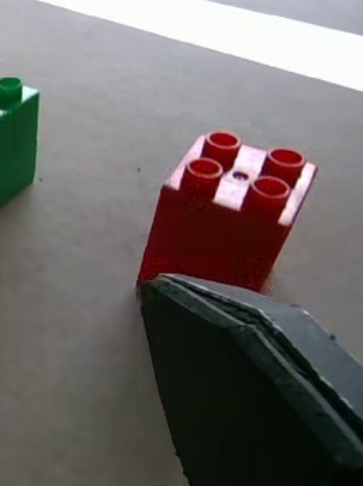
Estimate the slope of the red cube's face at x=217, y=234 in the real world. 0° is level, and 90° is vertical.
88°
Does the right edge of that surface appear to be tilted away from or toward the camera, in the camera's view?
toward
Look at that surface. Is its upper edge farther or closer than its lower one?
closer
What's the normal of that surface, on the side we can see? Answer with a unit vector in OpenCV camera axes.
(-0.32, 0.55, -0.77)
